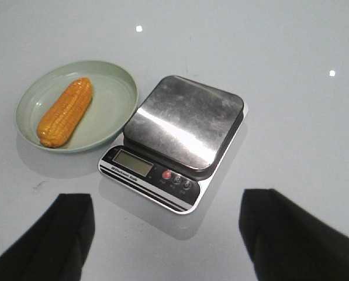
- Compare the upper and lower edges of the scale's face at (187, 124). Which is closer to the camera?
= Lower.
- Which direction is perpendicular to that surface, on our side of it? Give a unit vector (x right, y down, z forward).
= x=-0.05, y=-0.59, z=-0.81
